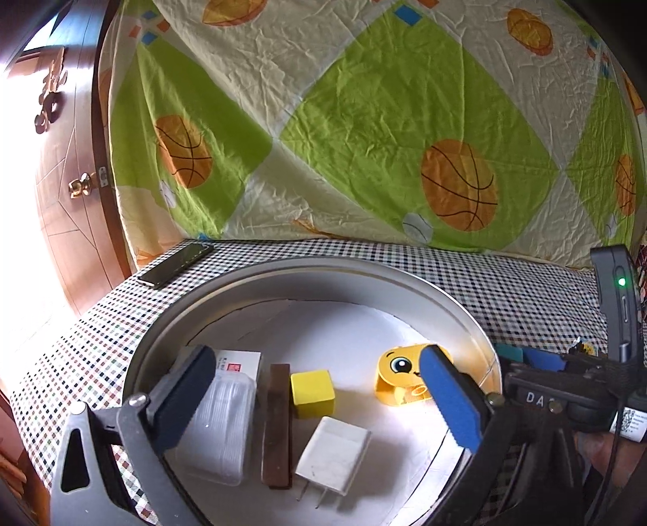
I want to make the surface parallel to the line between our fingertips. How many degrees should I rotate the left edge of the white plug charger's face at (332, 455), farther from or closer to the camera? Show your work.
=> Normal (right, down, forward): [-0.02, -0.89, -0.46]
Line between the fingertips: [1.00, 0.01, 0.04]
Result: Turn it closer to the camera by 2°
